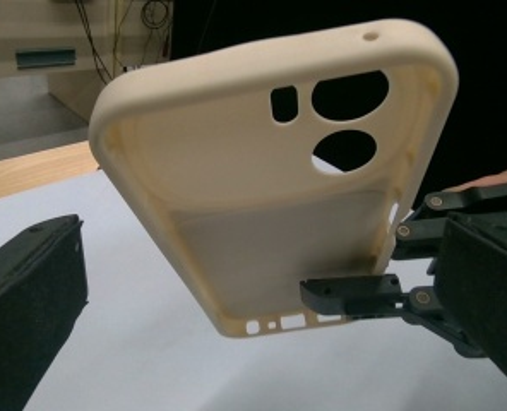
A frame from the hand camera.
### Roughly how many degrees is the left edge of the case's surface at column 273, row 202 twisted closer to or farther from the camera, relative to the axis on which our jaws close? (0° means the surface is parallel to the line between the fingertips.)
closer to the camera by 4 deg

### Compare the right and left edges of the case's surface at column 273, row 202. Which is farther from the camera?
the right edge

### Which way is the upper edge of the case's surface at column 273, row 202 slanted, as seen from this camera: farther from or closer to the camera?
closer to the camera

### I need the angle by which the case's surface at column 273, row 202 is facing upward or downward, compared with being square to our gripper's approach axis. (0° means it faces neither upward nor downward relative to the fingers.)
downward by 35 deg

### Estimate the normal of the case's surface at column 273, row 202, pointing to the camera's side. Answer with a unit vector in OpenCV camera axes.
[0.13, 0.79, -0.59]

